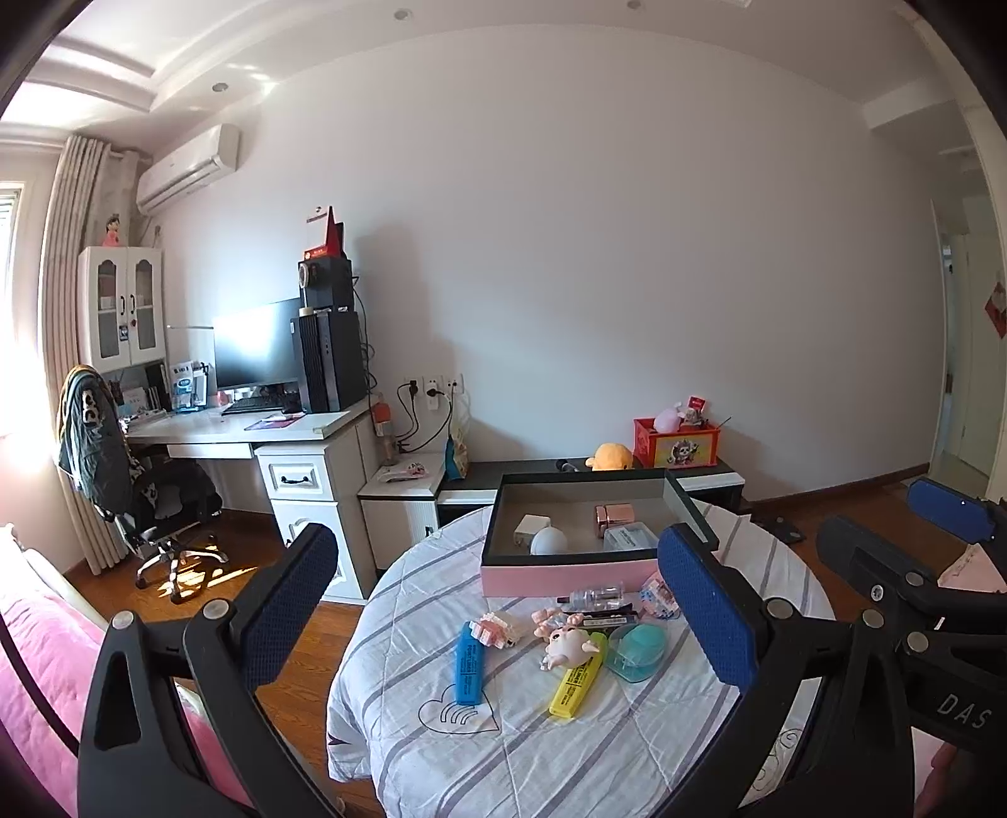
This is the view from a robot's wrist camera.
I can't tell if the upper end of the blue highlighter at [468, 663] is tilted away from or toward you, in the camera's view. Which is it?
Away from me.
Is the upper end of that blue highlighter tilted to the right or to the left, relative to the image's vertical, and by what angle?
0°.
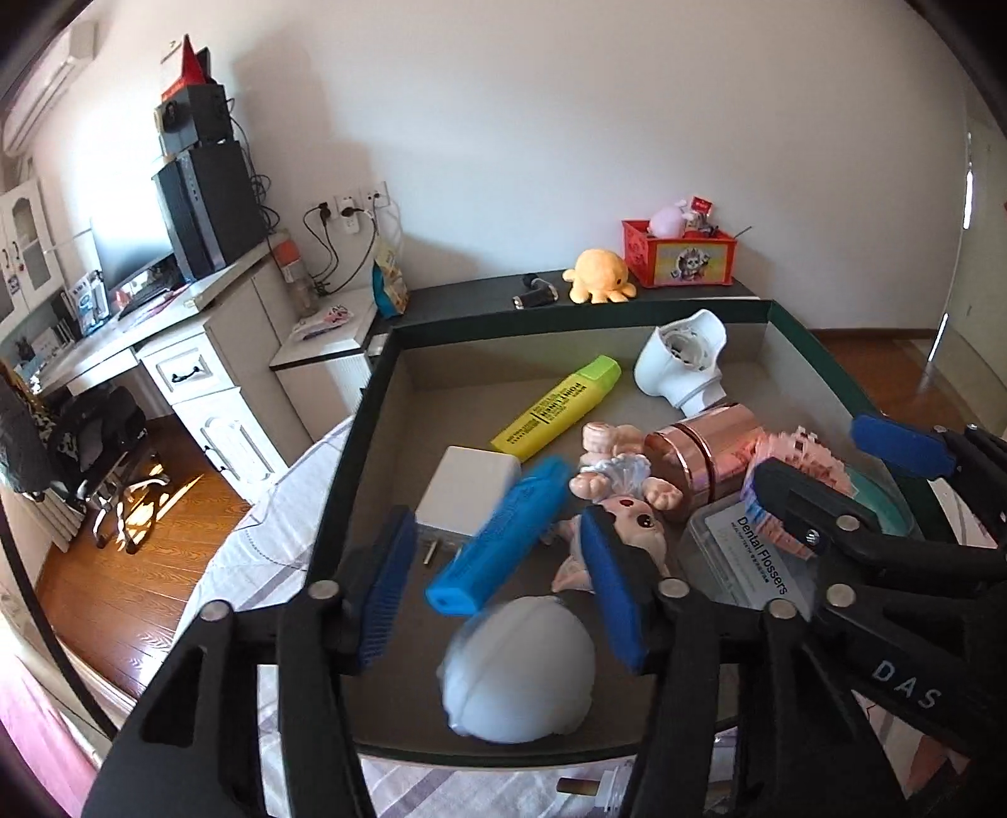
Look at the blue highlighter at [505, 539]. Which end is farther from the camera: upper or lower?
The upper end.
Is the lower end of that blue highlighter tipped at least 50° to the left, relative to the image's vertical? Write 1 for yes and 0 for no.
0
